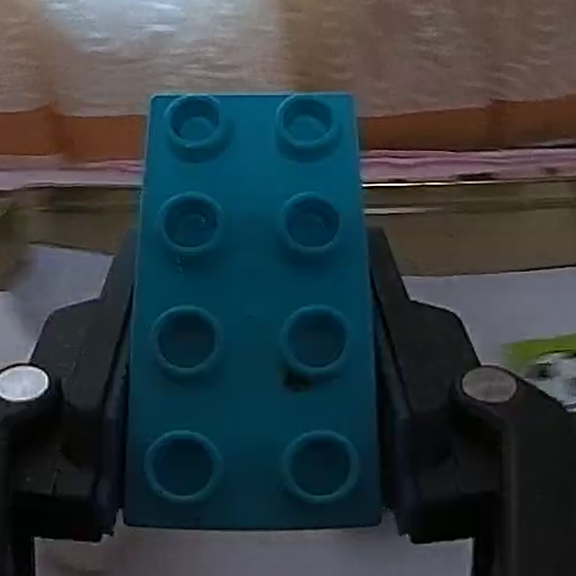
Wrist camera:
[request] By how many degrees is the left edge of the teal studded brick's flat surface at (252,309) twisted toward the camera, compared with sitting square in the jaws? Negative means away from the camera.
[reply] -1
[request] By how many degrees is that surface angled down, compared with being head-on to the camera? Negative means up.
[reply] -16
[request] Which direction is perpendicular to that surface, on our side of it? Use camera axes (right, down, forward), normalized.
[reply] [0.04, -0.31, -0.95]
